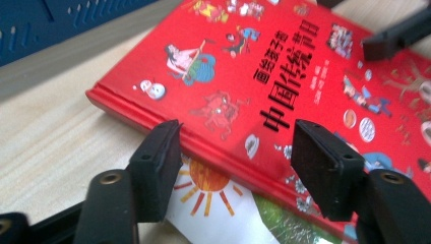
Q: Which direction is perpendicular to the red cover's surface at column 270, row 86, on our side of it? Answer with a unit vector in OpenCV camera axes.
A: [0.17, -0.46, -0.87]
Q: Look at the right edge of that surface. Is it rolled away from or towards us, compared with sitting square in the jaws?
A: away
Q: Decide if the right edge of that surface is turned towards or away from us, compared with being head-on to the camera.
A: away
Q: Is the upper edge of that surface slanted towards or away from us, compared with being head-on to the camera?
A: away
